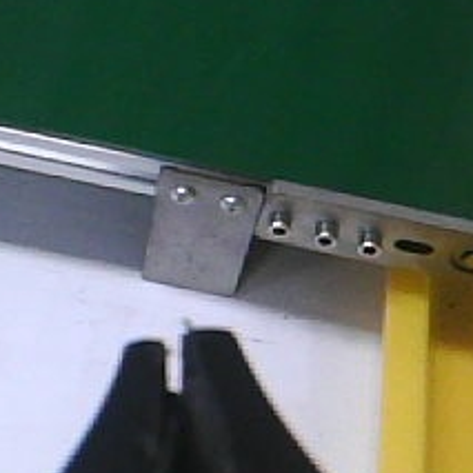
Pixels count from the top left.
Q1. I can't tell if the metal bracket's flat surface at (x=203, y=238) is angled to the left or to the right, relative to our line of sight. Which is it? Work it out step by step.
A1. Normal (right, down, forward): (-0.15, 0.84, -0.52)
Result: Left.

